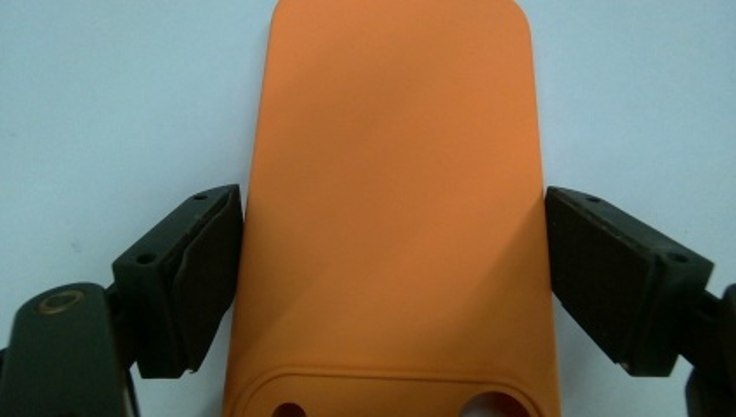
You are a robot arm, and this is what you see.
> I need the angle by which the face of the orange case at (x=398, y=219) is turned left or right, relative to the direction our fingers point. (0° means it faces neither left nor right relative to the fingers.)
2° right
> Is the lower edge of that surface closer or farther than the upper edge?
closer
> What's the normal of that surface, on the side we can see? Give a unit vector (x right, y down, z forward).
x=0.03, y=-0.23, z=-0.97
